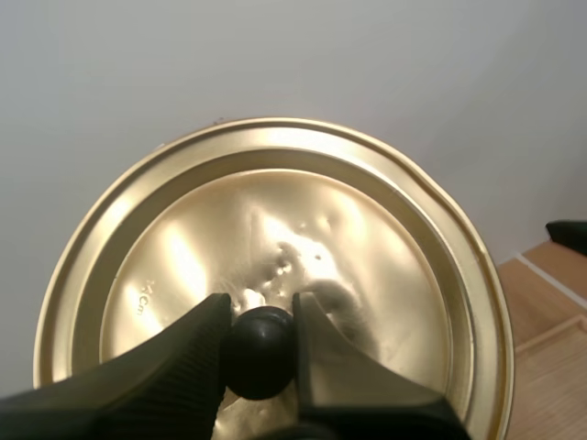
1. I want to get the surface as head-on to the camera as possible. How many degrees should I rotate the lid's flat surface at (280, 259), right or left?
Turn it 6° right.
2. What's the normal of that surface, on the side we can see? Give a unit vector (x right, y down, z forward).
x=-0.07, y=-0.17, z=-0.98
